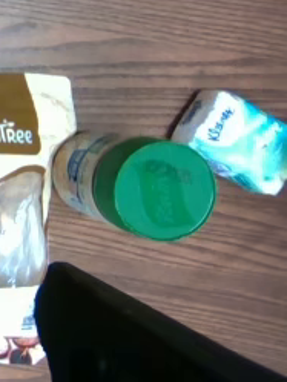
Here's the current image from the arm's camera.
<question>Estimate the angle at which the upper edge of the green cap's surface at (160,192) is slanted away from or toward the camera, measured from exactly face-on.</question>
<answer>12° toward</answer>
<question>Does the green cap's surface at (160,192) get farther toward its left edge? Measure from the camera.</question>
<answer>No</answer>
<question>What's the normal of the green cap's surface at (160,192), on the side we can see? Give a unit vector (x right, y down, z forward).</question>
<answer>(0.54, 0.16, -0.82)</answer>
